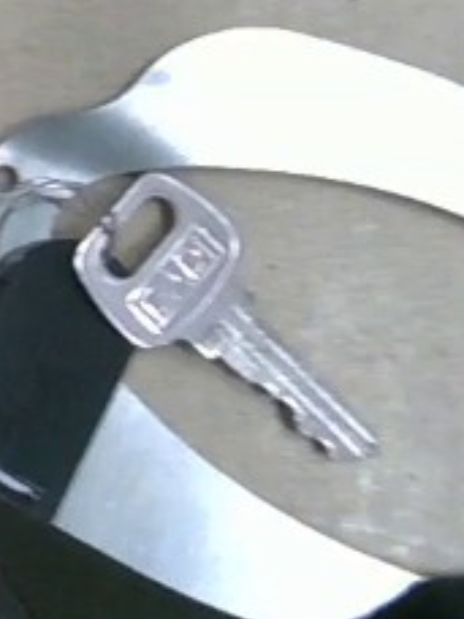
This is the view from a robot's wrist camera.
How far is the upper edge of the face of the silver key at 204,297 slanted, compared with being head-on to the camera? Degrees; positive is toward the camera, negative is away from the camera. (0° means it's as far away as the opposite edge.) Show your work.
Normal (right, down, forward): (0.36, 0.01, -0.93)
Result: 0

